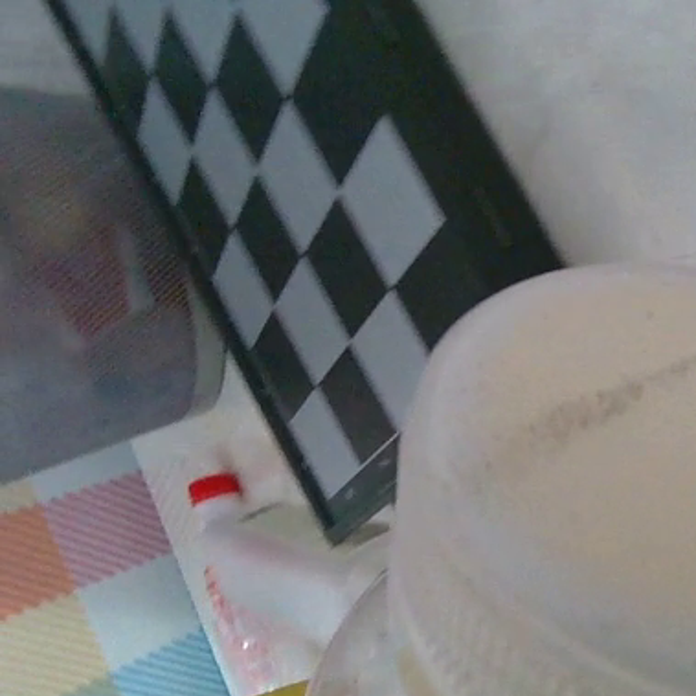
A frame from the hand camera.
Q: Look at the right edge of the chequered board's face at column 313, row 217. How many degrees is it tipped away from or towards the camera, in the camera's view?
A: 59° towards the camera
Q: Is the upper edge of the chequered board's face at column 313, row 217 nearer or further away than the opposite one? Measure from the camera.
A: nearer
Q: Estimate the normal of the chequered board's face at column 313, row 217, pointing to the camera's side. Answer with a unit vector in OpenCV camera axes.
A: (-0.83, 0.24, -0.51)
